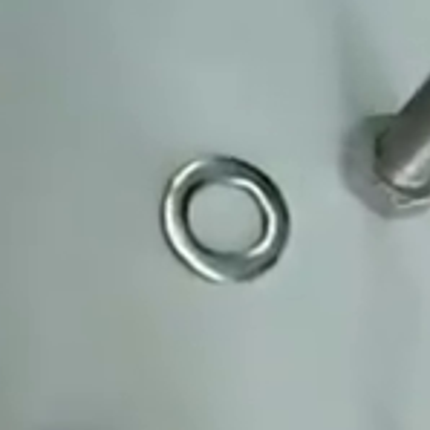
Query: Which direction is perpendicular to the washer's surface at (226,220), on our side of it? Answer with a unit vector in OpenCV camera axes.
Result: [0.20, -0.37, -0.91]
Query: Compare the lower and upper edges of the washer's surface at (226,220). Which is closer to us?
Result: Lower.
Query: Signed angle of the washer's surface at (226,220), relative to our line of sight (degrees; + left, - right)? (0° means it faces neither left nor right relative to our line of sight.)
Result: -14
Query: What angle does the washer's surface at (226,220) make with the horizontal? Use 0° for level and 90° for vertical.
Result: 0°.
